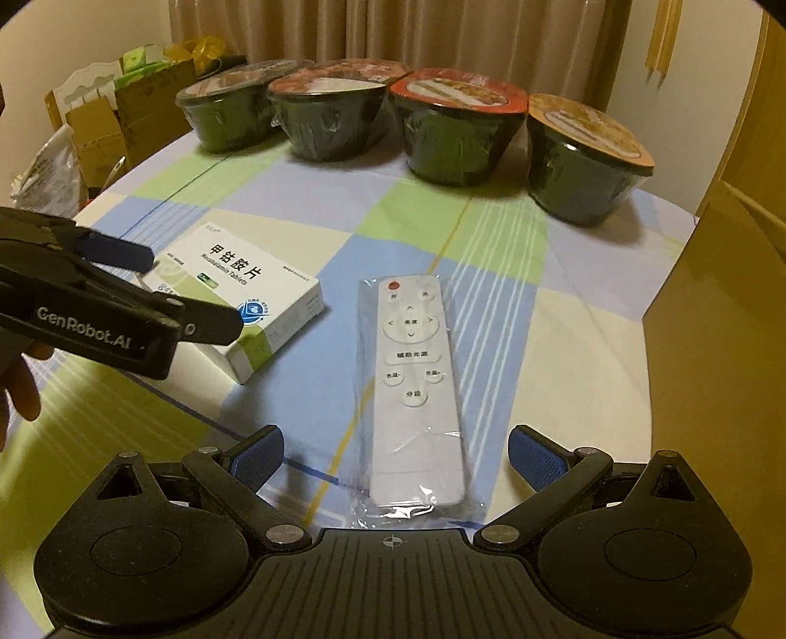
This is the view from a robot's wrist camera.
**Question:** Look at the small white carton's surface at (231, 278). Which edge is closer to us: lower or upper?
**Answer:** Lower.

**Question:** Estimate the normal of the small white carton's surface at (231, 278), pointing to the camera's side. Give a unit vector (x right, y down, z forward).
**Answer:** x=0.05, y=-0.65, z=-0.76

